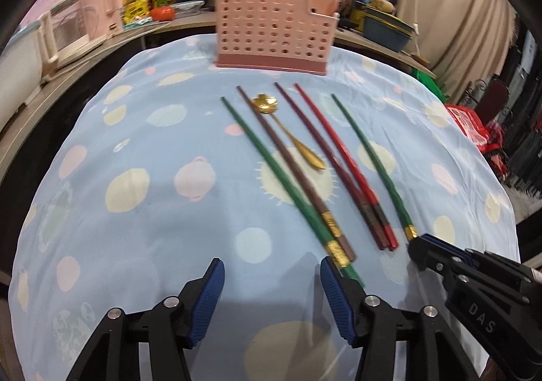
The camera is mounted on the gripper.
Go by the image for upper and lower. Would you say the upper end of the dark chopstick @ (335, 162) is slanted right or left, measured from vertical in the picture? Left
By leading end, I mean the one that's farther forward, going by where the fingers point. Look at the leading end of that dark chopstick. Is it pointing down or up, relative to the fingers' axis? Up
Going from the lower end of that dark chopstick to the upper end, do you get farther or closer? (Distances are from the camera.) Farther
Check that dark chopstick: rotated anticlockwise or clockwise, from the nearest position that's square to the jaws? Anticlockwise
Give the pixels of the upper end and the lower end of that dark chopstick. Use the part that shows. (274, 83) and (385, 247)
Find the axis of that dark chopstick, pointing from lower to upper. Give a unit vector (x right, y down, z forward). [-0.34, -0.79, 0.52]
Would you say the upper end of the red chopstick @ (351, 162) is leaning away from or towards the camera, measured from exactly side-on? Away
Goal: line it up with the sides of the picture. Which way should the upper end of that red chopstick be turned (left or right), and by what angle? Turn it right by 32 degrees
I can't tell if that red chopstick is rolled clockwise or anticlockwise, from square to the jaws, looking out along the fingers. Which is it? Anticlockwise
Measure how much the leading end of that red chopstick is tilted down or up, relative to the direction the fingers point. Up by 45 degrees
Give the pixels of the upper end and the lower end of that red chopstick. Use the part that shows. (294, 84) and (396, 248)
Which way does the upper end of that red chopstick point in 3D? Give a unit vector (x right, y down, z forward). [-0.26, -0.80, 0.54]
